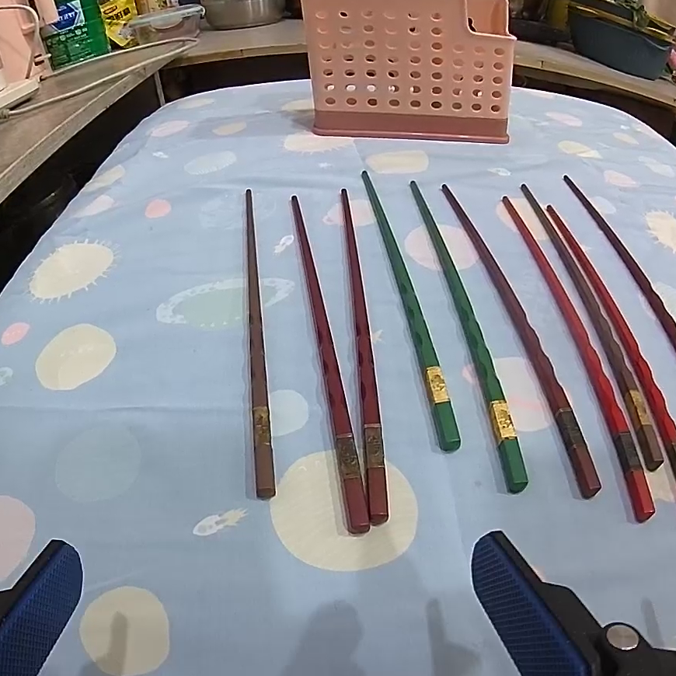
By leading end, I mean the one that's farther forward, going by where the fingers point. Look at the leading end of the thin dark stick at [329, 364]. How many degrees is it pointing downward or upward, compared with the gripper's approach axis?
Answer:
up by 35 degrees
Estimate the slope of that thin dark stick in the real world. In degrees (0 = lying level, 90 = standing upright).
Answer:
1 degree
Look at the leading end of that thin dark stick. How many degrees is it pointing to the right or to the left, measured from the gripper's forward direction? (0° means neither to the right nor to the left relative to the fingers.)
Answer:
left by 5 degrees
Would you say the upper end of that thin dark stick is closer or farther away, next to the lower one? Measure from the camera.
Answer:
farther away
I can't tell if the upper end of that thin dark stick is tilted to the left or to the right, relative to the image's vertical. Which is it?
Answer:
left
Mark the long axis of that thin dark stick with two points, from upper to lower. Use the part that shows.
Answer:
[292, 195] and [360, 534]
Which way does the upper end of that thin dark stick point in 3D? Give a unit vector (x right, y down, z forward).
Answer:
x=-0.16, y=-0.69, z=0.71
